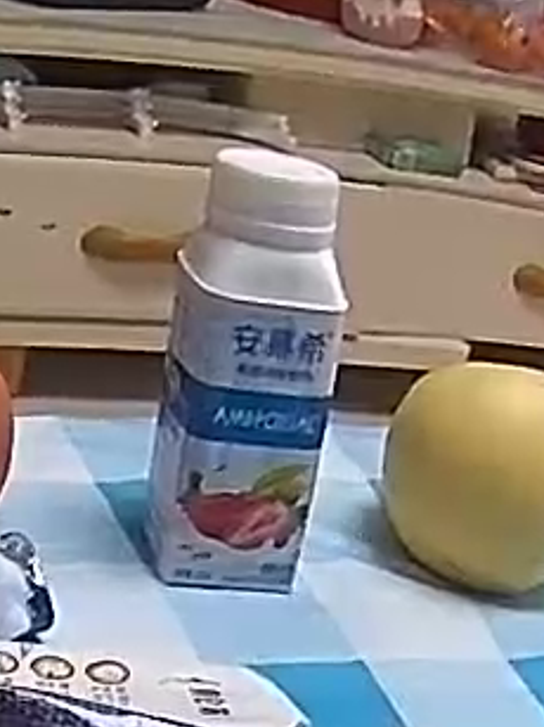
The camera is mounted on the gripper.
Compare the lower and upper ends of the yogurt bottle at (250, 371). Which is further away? Lower
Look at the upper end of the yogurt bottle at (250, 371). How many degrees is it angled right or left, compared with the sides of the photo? 7° right
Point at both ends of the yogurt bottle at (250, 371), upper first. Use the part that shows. (275, 149) and (217, 594)
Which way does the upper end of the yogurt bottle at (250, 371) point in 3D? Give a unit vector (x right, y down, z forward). [0.15, -0.95, -0.27]
